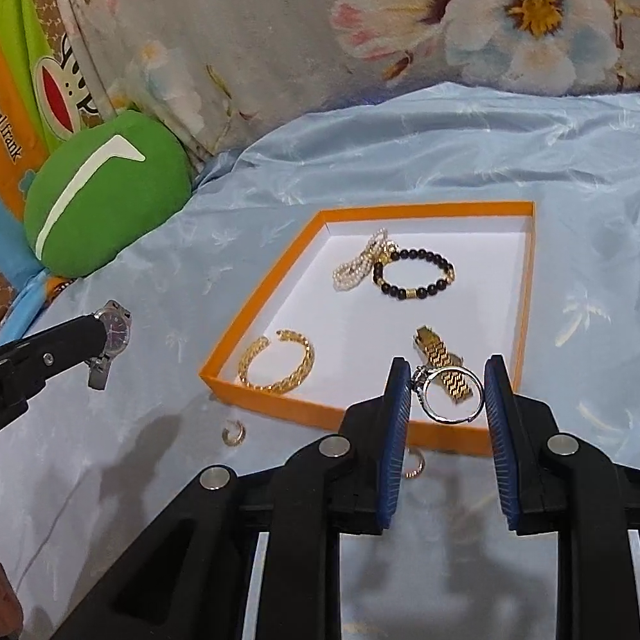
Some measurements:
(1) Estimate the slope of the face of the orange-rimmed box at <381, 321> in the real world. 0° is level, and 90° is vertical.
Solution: 1°
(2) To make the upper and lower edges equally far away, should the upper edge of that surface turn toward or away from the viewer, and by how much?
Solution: turn it toward the viewer by 45°
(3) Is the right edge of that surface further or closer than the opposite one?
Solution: closer
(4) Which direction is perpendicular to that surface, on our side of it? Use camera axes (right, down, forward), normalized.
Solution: x=-0.36, y=-0.68, z=-0.63
